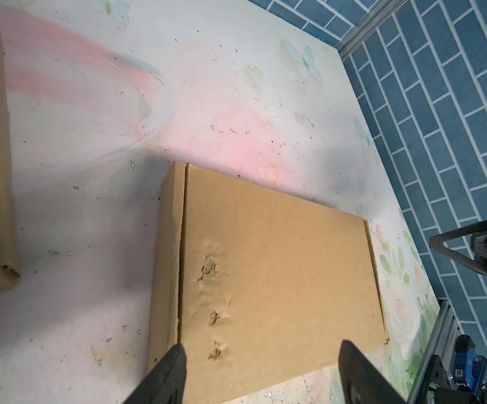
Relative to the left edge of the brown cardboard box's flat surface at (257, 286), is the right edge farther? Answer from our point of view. yep
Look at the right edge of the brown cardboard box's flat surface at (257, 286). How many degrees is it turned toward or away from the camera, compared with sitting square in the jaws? away by 37°
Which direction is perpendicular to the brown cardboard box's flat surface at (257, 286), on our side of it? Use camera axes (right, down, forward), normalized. (0.55, -0.32, -0.77)
